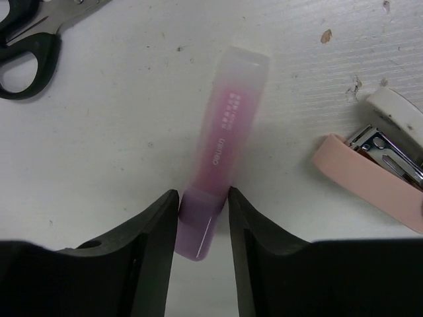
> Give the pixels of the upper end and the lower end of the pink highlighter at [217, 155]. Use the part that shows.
[247, 50] and [186, 258]
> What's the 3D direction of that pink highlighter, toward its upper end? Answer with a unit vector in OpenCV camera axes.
[0.27, -0.94, -0.19]
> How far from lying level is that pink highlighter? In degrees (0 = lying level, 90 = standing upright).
10 degrees
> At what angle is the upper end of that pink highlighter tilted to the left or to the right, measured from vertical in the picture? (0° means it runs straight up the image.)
16 degrees right
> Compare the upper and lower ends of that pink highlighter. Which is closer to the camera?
Upper
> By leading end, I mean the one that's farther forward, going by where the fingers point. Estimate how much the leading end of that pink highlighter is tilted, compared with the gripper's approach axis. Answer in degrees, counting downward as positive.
-52
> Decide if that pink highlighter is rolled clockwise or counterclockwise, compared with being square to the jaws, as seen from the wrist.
CW
